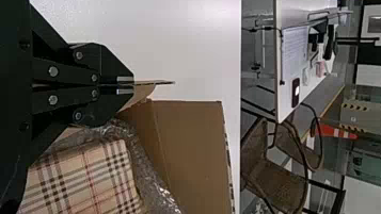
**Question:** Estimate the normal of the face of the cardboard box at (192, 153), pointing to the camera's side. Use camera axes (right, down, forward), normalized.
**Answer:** x=-0.35, y=0.29, z=-0.89

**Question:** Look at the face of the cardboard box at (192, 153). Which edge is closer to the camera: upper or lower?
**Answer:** Upper

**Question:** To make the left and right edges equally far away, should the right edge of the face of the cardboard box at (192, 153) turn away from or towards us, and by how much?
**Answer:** Turn it 22° away from us

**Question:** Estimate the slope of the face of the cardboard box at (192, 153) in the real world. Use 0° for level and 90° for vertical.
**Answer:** 67°

